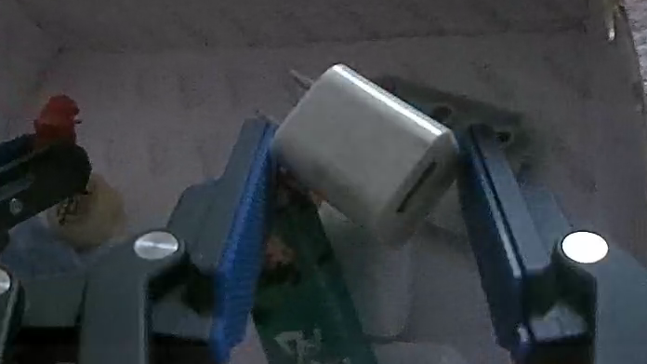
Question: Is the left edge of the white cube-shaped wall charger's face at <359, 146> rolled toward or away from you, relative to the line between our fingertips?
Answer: Away

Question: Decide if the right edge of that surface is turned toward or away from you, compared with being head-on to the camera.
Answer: Toward

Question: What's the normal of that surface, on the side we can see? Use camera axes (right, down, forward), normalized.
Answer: [-0.35, -0.24, -0.91]

